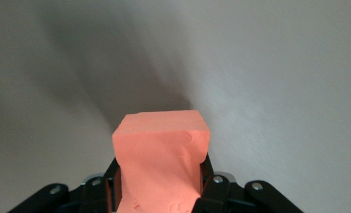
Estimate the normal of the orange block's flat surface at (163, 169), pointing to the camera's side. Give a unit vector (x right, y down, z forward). [0.00, 0.19, -0.98]
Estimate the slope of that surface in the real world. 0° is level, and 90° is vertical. 1 degree.
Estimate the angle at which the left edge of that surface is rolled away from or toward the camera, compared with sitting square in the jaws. 0 degrees.
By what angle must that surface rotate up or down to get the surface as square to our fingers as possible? Turn it down by 2 degrees.
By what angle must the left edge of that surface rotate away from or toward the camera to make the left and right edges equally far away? Turn it toward the camera by 3 degrees.
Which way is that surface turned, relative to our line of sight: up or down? Down.
